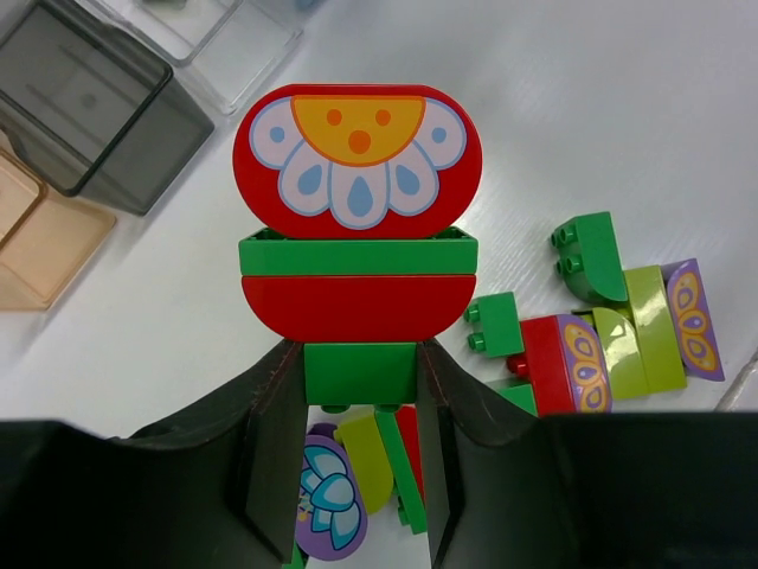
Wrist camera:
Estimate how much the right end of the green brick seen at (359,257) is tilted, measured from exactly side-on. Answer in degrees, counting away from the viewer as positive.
0
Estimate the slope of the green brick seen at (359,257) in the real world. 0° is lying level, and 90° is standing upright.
5°
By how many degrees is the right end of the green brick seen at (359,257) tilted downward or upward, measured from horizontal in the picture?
Up by 1°
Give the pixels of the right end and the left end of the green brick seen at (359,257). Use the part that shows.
(476,256) and (240,258)
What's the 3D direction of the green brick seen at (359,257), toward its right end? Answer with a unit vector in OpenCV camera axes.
[1.00, -0.01, 0.04]
